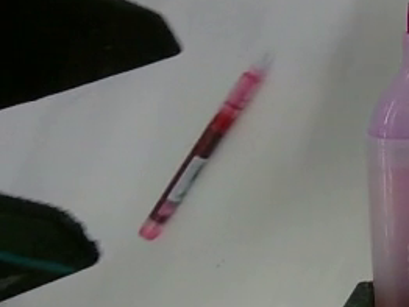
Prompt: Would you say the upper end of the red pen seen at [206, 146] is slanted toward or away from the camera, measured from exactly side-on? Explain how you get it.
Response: Ends: upper [265, 57]; lower [144, 238]
Axis, lower to upper (right, down, forward): (0.51, -0.79, -0.34)
Result: toward the camera

